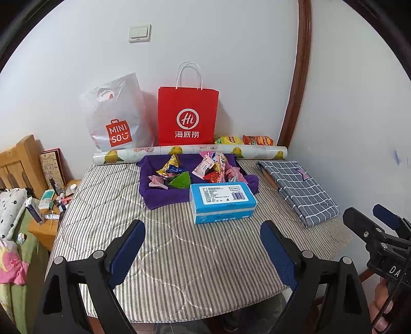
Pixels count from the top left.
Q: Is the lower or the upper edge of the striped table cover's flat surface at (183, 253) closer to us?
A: Lower
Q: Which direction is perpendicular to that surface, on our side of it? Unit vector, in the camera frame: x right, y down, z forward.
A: x=0.11, y=-0.85, z=-0.51
